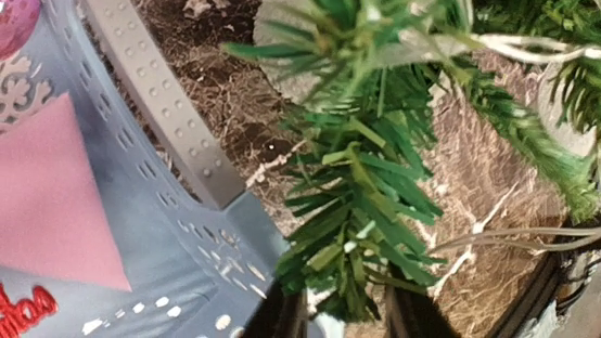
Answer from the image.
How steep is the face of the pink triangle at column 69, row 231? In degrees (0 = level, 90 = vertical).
5 degrees
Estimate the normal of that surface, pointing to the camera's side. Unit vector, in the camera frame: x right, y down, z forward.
[0.46, -0.03, -0.89]
